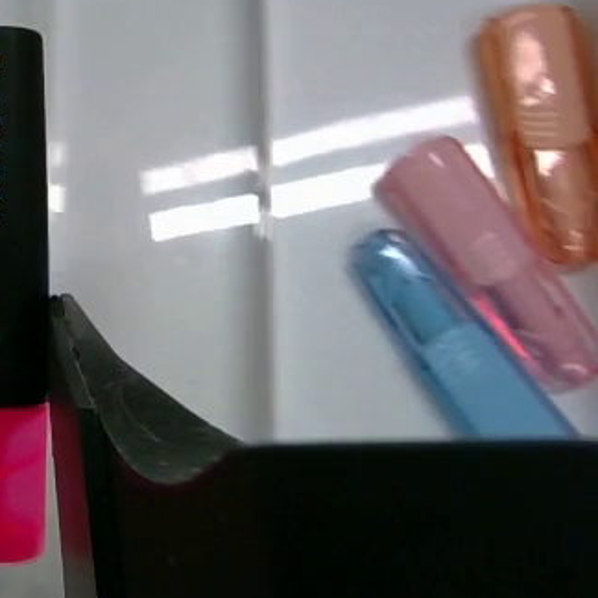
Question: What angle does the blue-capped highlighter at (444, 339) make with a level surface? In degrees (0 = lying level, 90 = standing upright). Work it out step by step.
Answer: Ends: lower (536, 456); upper (364, 237)
Axis, upper to lower (right, down, forward): [0.55, 0.83, -0.09]
Up: [0.11, -0.10, -0.99]
Result: 4°

